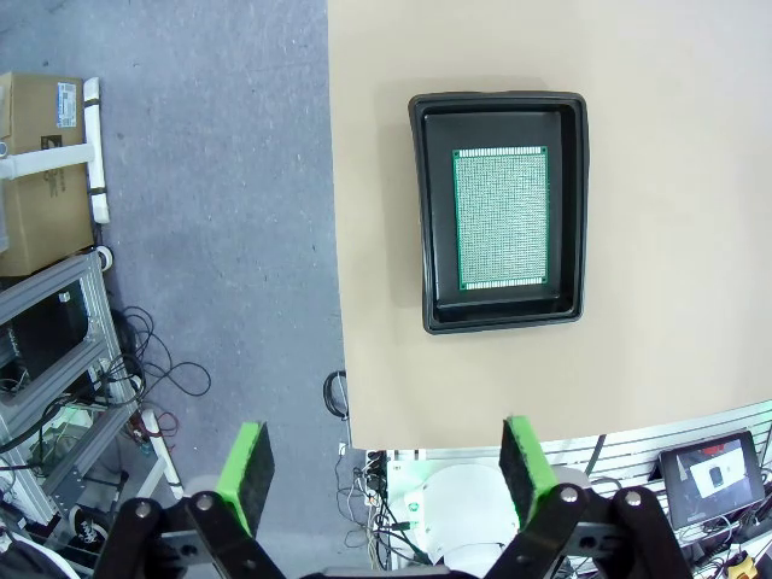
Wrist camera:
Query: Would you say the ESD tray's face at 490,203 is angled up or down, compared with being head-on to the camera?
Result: down
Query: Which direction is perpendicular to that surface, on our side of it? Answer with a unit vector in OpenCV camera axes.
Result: (-0.02, 0.36, -0.93)
